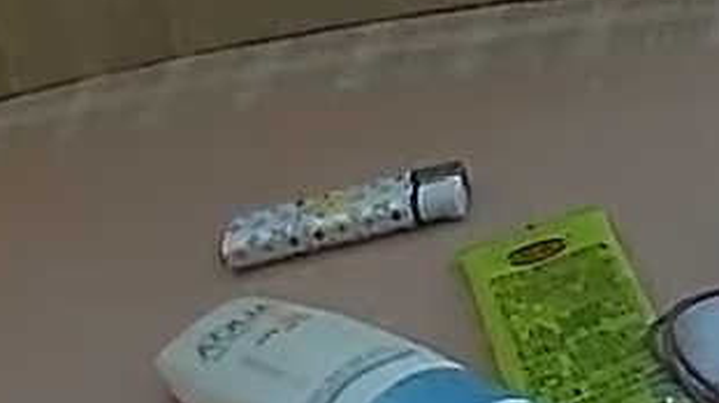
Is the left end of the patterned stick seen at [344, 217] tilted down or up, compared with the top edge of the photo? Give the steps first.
Ends: left [217, 248]; right [472, 189]
Result: down

